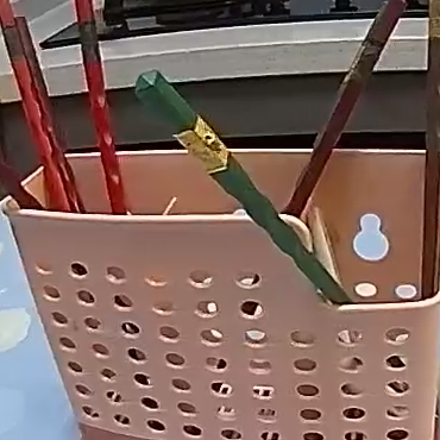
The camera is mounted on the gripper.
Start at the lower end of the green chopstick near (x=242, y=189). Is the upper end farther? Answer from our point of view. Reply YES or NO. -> NO
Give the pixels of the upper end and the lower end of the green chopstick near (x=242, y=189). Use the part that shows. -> (x=141, y=73) and (x=344, y=306)
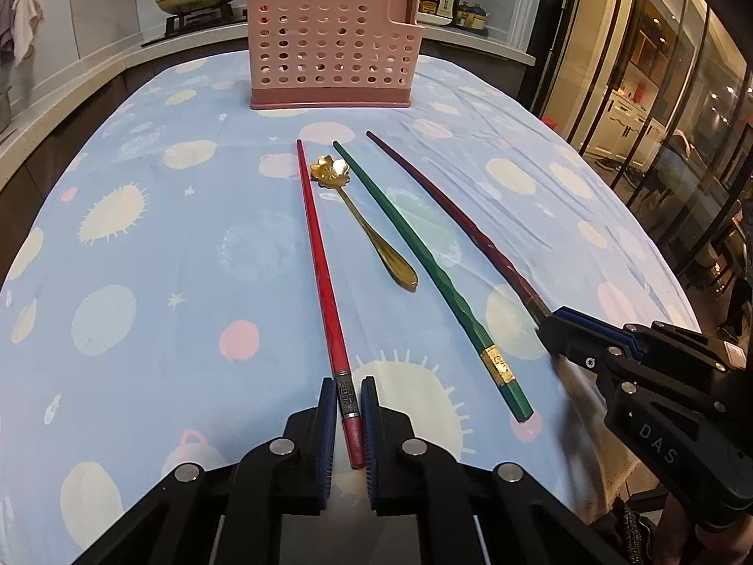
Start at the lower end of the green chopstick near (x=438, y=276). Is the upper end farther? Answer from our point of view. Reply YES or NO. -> YES
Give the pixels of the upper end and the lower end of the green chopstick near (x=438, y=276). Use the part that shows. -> (x=333, y=142) and (x=527, y=419)
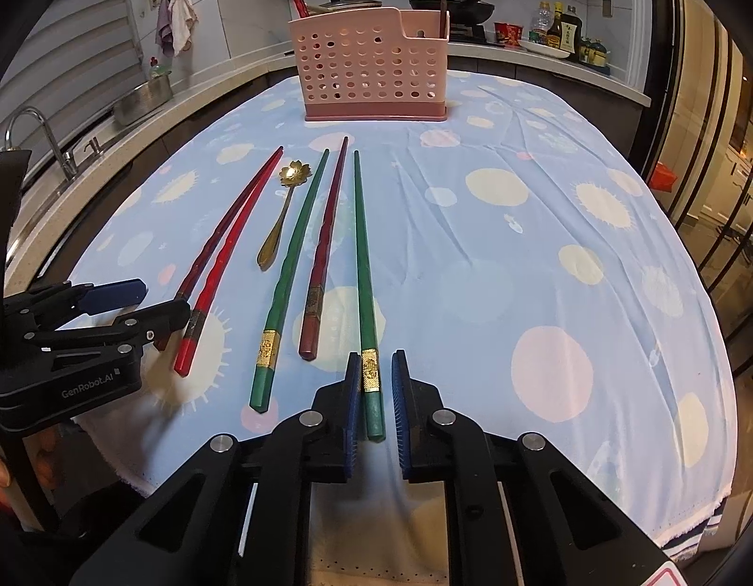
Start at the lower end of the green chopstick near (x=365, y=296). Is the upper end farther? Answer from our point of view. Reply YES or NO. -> YES
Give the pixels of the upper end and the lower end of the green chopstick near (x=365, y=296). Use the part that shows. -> (x=356, y=150) and (x=376, y=441)
